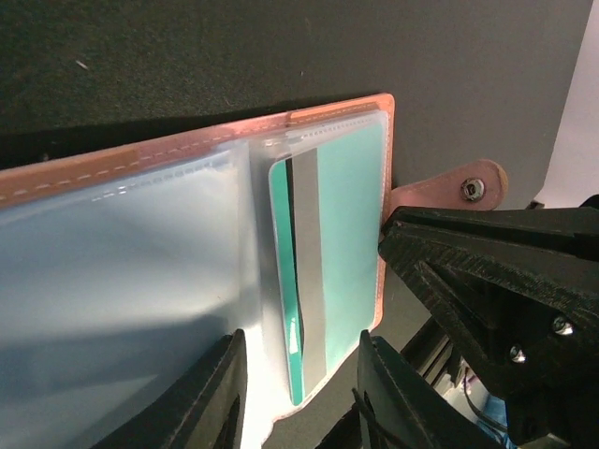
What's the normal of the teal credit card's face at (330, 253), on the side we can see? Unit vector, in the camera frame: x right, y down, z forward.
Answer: [0.76, 0.23, -0.60]
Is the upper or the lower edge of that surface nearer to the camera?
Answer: the upper edge
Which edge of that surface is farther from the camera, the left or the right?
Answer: the right edge
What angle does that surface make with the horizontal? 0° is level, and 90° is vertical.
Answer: 1 deg
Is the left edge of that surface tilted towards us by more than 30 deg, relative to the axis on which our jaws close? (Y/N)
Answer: Y
